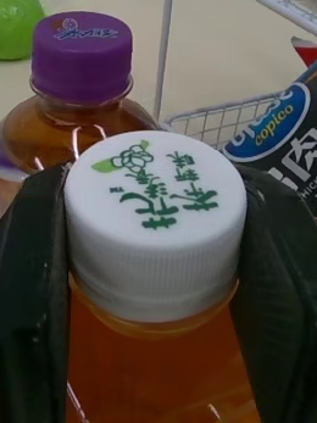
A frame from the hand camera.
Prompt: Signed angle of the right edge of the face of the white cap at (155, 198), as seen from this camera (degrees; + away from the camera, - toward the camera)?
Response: 2

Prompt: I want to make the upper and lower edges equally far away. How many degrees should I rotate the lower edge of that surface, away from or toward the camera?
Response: Turn it away from the camera by 49 degrees.

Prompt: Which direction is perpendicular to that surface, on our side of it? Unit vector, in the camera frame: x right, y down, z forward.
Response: [0.03, -0.74, -0.67]

